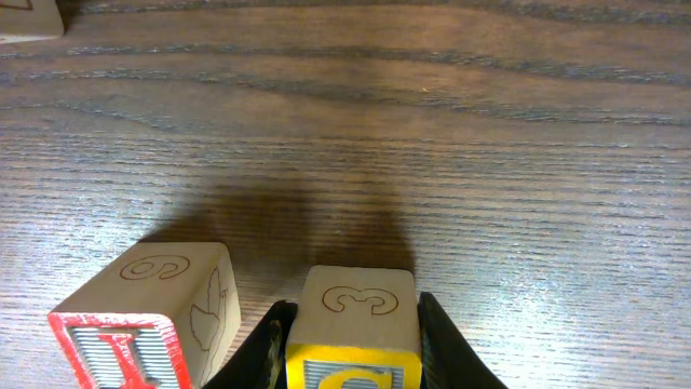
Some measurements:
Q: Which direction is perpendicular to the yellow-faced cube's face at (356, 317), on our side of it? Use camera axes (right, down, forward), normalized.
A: (-0.01, -0.90, -0.43)
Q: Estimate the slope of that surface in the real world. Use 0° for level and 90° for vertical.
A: 87°.
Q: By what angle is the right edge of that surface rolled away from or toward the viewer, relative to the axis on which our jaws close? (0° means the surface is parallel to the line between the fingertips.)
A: Toward by 1°.
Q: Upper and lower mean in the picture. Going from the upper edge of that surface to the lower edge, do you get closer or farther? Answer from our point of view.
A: Closer.
